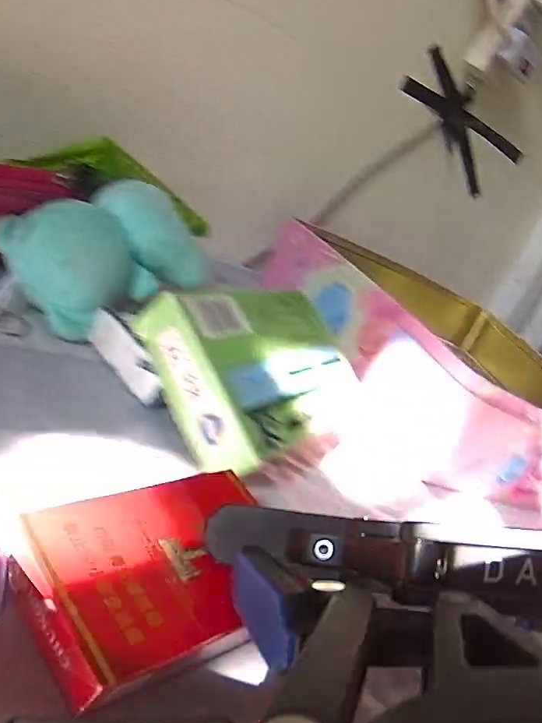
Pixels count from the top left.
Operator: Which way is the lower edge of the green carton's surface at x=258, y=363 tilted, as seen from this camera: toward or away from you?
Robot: Toward.
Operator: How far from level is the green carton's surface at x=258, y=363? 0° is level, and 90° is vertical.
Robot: 26 degrees.
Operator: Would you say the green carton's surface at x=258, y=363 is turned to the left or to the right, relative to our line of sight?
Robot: Right.
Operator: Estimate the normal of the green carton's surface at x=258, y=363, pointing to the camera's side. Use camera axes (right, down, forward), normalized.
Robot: (0.72, -0.47, -0.51)
